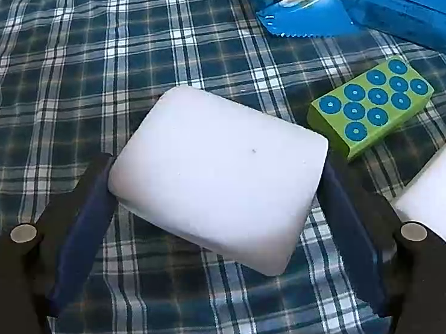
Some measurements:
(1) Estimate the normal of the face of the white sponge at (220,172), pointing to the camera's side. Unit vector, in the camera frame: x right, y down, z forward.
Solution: [-0.04, -0.42, -0.91]
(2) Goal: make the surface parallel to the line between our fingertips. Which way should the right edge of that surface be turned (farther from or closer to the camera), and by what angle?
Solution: turn it 3° farther from the camera
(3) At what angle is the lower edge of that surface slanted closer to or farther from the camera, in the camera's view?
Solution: 24° closer to the camera
